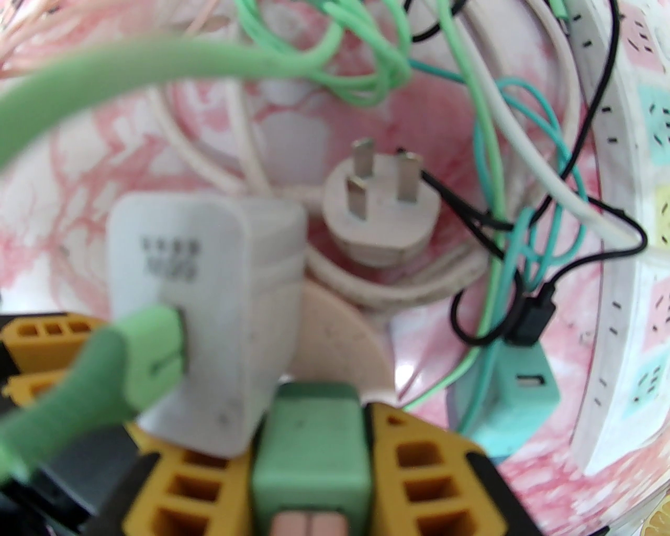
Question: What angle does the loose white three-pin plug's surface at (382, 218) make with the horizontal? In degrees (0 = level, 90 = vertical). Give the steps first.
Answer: Normal (right, down, forward): x=-0.05, y=-0.23, z=-0.97
Up: x=-0.05, y=0.25, z=-0.97
Result: 28 degrees

